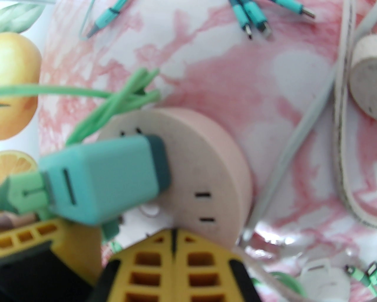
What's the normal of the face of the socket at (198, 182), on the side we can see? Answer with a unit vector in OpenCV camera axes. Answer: (-0.43, 0.20, -0.88)
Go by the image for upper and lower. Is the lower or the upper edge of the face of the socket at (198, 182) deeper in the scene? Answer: Lower.
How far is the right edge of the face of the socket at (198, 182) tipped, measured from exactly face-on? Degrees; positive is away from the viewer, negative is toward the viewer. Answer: -24
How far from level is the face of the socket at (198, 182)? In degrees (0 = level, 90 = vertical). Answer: 9 deg.
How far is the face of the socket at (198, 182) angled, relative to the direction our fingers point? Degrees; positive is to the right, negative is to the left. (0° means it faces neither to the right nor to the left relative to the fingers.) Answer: -30
